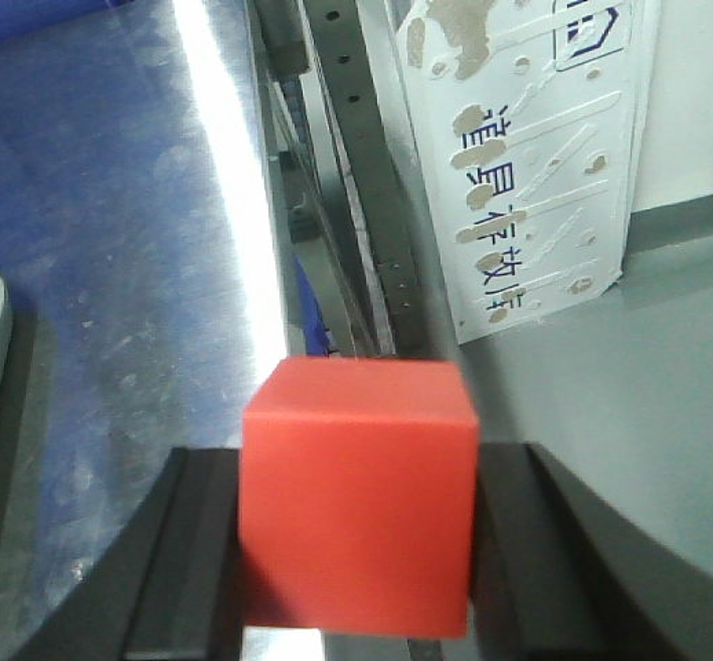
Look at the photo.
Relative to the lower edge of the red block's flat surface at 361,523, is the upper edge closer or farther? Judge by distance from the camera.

closer

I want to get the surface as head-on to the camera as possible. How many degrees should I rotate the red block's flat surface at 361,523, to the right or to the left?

turn it right by 1 degree

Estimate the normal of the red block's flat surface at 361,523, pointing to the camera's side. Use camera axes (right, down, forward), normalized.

x=-0.02, y=0.21, z=-0.98

